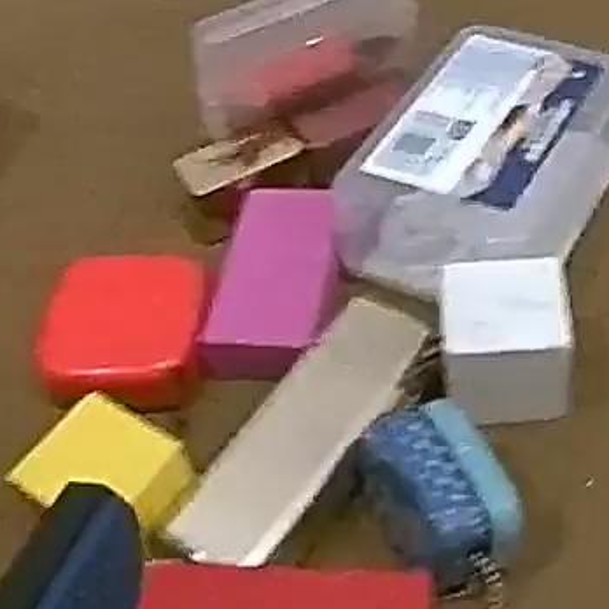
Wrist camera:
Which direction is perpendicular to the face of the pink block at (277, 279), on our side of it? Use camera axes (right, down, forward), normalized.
[-0.18, -0.62, -0.76]
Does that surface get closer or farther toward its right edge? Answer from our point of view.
closer
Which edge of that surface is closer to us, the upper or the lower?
lower
